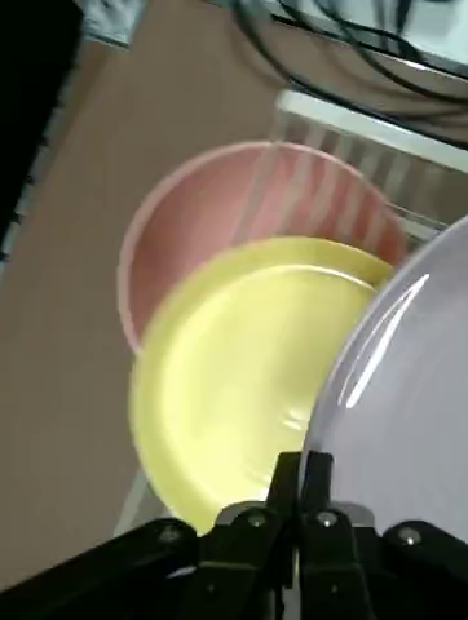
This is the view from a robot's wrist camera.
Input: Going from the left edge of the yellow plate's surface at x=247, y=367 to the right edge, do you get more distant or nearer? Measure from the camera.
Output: nearer
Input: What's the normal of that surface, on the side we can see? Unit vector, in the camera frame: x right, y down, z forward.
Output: (-0.19, -0.05, -0.98)
